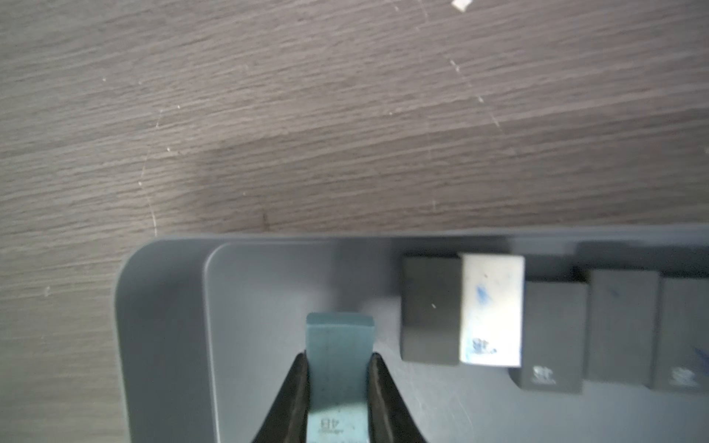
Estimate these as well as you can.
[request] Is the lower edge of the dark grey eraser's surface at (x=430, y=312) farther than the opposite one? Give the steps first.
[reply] Normal (right, down, forward): x=-0.13, y=0.09, z=-0.99
Result: yes
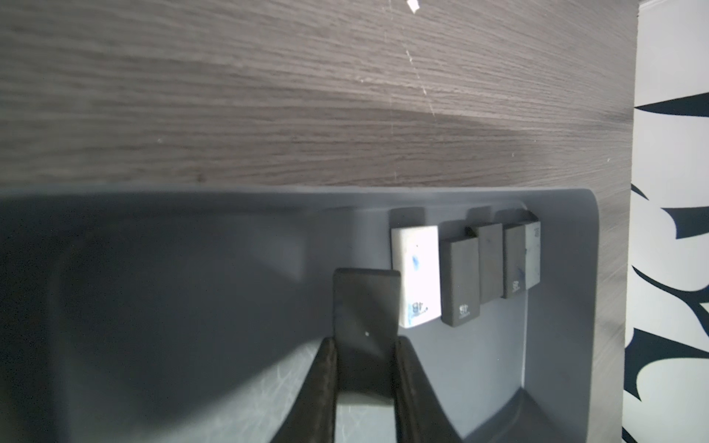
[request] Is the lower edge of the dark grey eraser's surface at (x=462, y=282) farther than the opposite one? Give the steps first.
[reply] Normal (right, down, forward): x=0.49, y=0.07, z=-0.87
Result: yes
